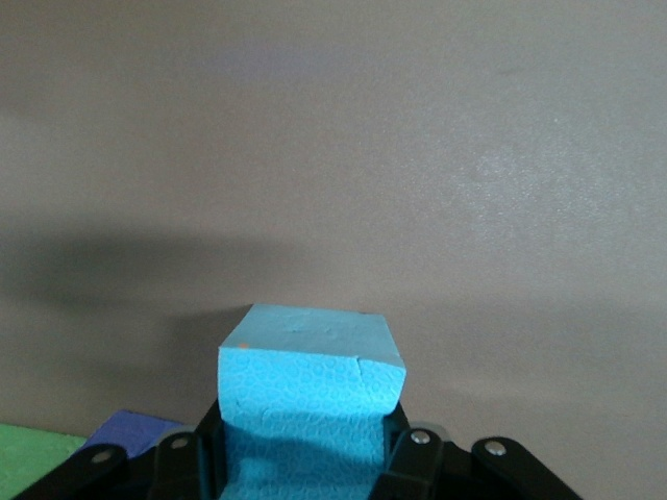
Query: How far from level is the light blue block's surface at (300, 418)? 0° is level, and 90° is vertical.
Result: 1 degree.
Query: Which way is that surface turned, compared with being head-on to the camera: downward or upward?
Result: Downward.
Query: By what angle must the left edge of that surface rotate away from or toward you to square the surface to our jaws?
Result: Turn it 1 degree toward me.
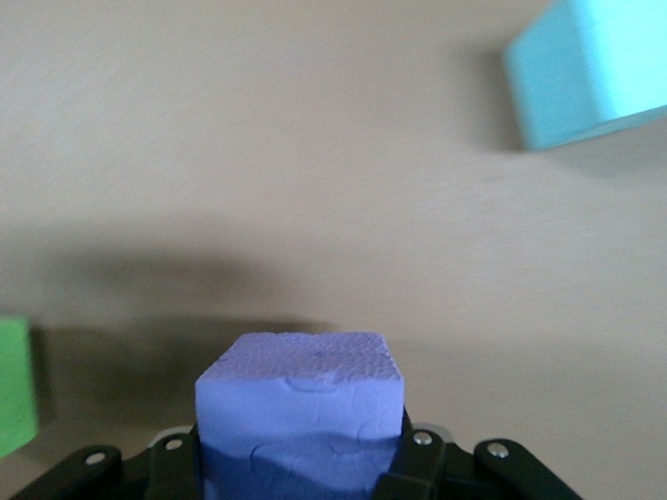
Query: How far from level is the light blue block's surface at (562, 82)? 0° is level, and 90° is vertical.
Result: 89 degrees.
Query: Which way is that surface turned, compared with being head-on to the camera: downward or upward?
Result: Downward.
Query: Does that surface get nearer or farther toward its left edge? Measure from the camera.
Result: Farther.
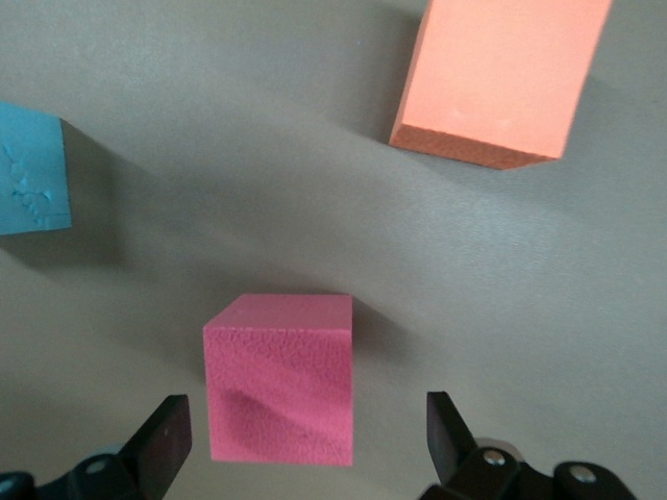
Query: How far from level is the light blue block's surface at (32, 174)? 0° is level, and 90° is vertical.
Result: 90 degrees.
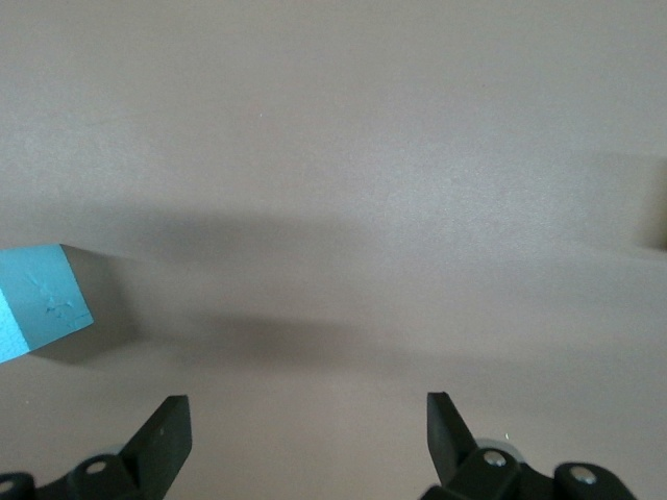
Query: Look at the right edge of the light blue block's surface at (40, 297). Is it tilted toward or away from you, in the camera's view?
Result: Away from me.
